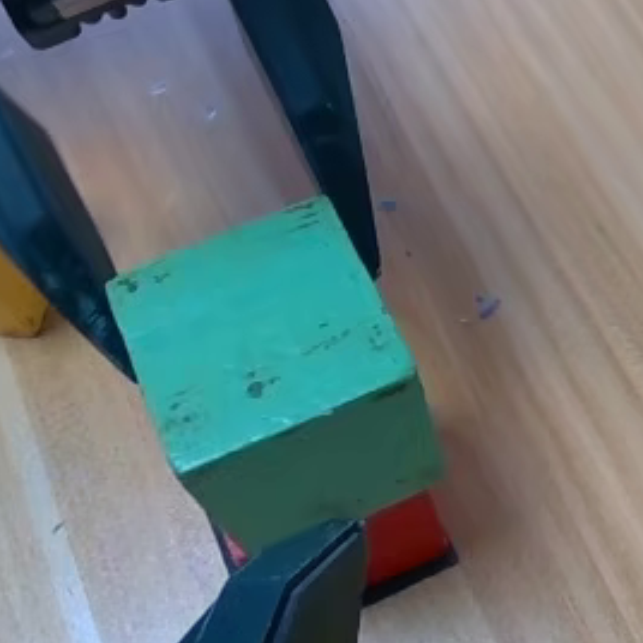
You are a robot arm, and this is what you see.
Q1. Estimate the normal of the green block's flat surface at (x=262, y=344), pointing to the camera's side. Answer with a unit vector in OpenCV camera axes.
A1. [-0.20, -0.58, -0.79]

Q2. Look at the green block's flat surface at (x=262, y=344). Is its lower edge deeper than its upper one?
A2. no

